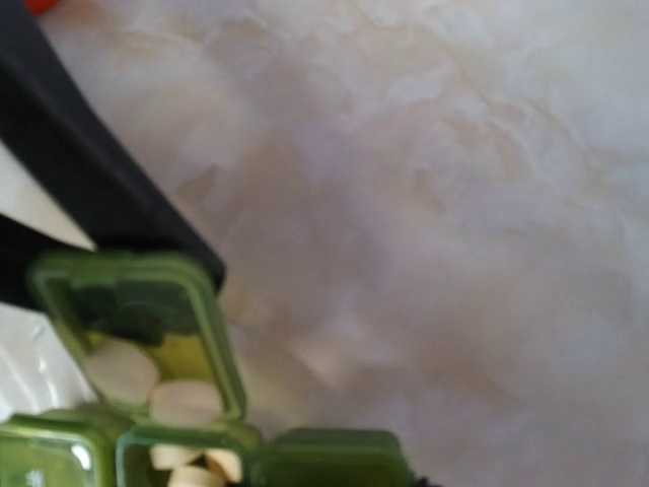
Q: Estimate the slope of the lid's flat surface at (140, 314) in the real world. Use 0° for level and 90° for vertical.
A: 42°
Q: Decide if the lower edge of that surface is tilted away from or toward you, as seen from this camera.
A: Away from me
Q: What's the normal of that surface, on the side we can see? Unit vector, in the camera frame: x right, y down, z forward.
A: (-0.03, 0.53, -0.85)
